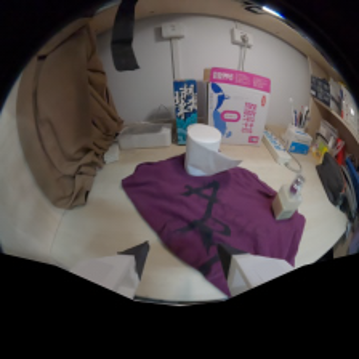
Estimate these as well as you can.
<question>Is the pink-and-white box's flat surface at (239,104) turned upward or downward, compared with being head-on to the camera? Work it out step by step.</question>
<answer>Normal (right, down, forward): [-0.06, 0.71, -0.71]
Result: Downward</answer>
